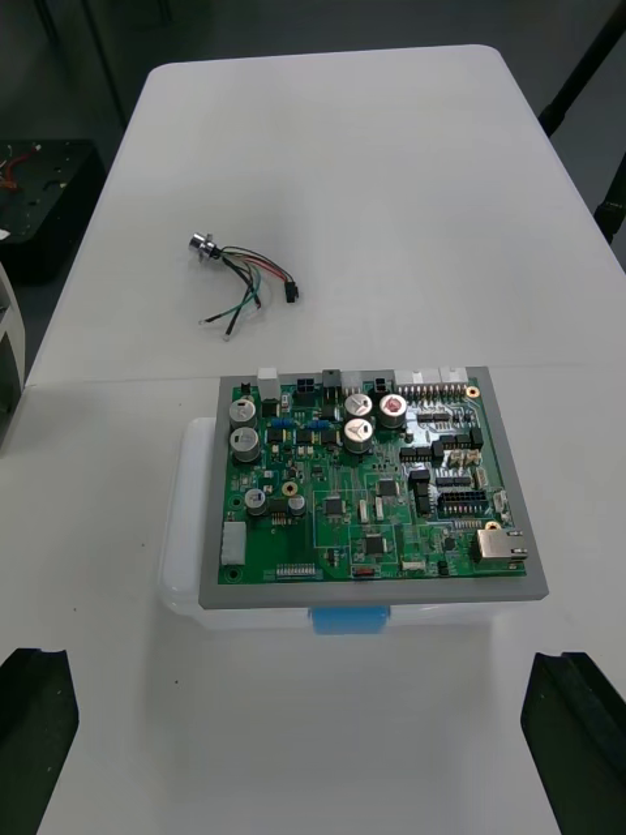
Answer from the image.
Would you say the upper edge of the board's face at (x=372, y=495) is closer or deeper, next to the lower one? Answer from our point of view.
deeper
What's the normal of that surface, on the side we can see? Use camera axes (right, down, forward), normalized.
(-0.04, -0.54, -0.84)
